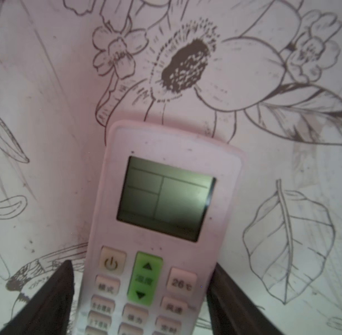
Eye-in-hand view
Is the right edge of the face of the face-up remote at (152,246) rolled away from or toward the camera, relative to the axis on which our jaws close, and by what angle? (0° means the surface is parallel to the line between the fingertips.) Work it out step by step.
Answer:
Normal (right, down, forward): x=0.08, y=0.17, z=-0.98
Line between the fingertips: x=0.98, y=-0.01, z=0.18
Result: 6° toward the camera
